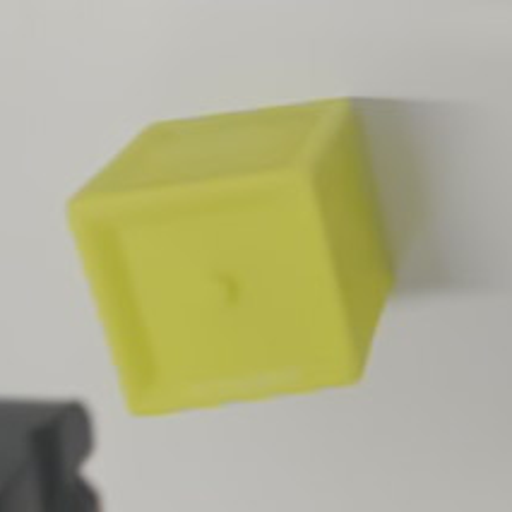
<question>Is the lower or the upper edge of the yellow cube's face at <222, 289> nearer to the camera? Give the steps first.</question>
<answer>Normal (right, down, forward): [-0.26, 0.37, -0.89]
Result: The upper edge.</answer>
